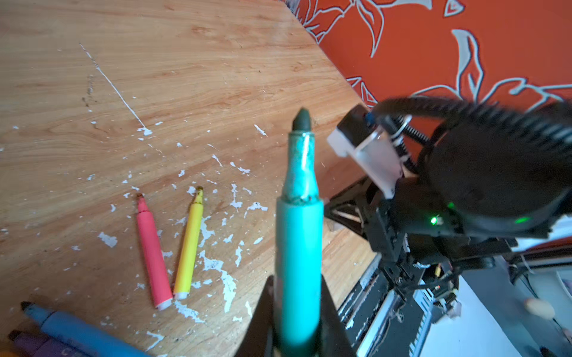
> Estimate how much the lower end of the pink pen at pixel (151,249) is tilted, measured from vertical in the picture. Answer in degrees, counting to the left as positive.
-12
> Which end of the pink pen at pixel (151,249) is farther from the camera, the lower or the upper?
Upper
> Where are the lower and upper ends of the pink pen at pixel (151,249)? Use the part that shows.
(164,308) and (139,193)
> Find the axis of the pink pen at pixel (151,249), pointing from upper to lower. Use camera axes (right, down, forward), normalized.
x=0.42, y=0.86, z=-0.28
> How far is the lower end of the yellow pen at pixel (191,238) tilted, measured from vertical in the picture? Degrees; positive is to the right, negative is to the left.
-10
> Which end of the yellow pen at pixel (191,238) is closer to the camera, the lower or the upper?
Lower
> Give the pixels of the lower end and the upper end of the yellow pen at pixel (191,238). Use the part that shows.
(180,299) and (200,186)
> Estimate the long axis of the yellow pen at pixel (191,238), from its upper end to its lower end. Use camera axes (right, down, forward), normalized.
x=0.04, y=0.88, z=-0.47
